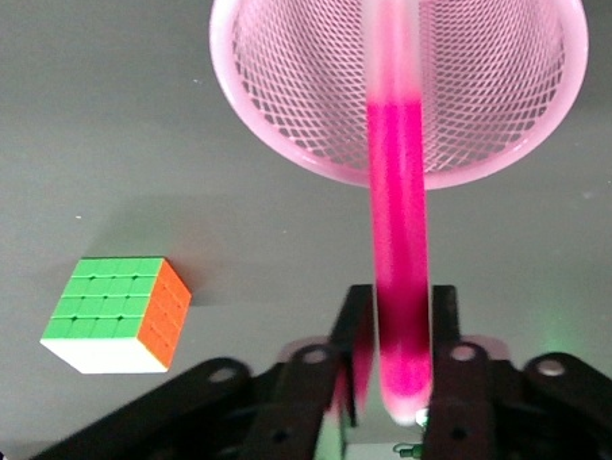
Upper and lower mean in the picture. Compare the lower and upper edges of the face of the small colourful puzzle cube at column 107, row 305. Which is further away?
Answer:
upper
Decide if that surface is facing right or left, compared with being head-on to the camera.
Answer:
left
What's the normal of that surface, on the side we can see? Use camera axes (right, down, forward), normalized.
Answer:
(-0.17, -0.55, -0.82)
